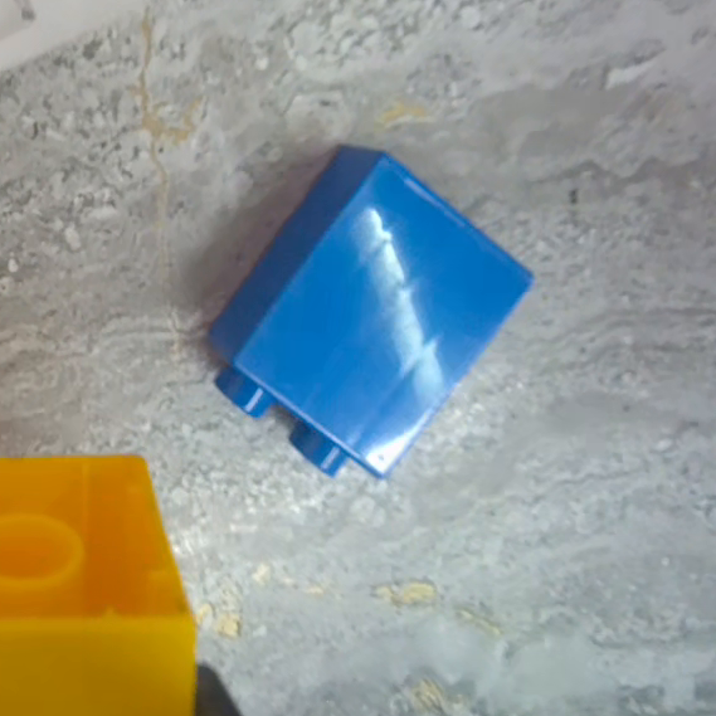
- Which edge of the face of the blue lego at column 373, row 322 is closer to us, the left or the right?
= Left.
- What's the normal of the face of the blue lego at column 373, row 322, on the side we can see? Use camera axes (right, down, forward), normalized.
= (0.38, 0.29, -0.88)
